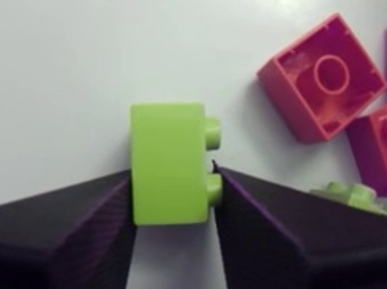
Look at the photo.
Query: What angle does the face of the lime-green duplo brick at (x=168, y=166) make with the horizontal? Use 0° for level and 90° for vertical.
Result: 6°
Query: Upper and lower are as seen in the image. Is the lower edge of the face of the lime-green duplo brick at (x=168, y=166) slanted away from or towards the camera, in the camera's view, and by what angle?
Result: away by 7°
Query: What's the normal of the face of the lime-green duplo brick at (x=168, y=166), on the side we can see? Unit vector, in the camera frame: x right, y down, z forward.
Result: [0.10, 0.06, -0.99]
